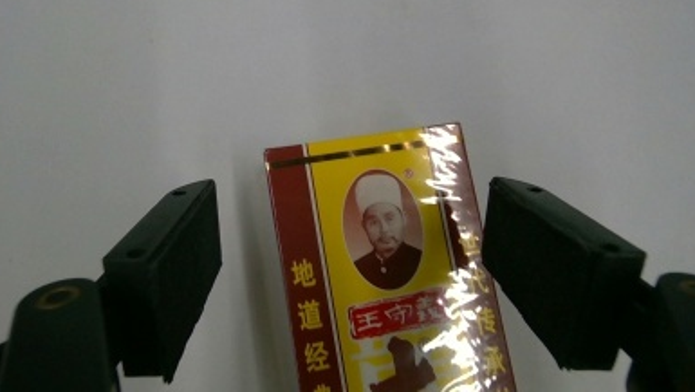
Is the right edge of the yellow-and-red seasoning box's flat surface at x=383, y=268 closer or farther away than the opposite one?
Farther away
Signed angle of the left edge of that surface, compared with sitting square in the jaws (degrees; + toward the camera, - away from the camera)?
5
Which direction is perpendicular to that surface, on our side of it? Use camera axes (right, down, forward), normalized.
[0.17, -0.06, -0.98]
